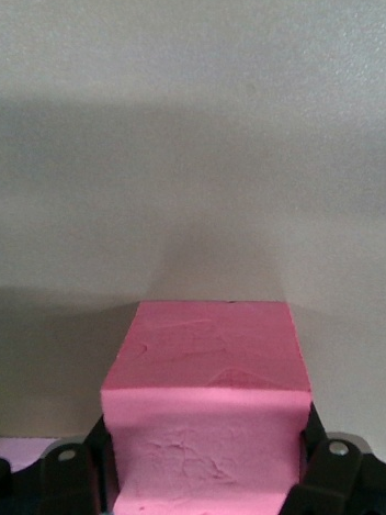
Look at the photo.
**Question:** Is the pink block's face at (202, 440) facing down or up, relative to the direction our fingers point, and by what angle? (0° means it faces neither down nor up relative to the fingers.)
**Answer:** down by 9 deg

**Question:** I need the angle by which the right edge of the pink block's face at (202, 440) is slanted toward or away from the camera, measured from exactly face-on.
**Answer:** toward by 4 deg

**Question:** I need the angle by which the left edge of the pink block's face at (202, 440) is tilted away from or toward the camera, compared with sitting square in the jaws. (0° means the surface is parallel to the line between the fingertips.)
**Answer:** 0 deg

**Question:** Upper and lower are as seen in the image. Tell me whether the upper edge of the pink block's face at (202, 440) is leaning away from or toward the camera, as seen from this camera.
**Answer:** toward

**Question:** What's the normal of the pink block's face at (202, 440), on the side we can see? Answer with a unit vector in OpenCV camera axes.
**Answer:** [-0.09, 0.28, -0.96]

